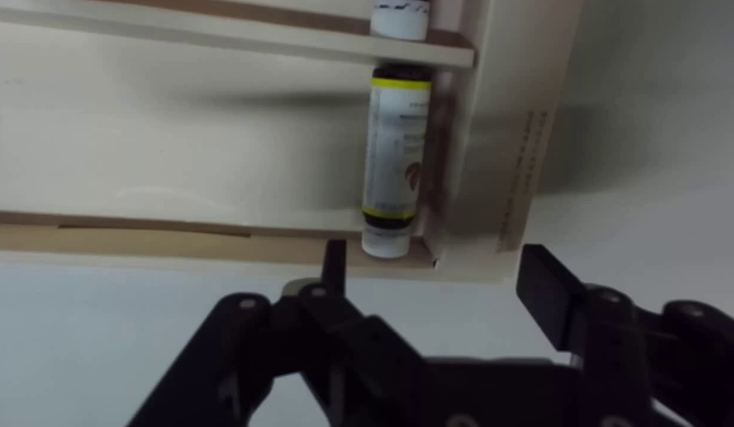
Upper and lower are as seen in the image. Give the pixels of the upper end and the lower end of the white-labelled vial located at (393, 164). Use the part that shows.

(402, 64) and (383, 258)

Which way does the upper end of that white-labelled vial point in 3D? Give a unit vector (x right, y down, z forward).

[0.07, -0.93, -0.35]

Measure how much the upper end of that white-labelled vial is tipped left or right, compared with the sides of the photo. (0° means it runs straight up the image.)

6 degrees right

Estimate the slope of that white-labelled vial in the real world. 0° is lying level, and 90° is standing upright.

2 degrees

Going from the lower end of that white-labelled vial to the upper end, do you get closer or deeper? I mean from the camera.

closer

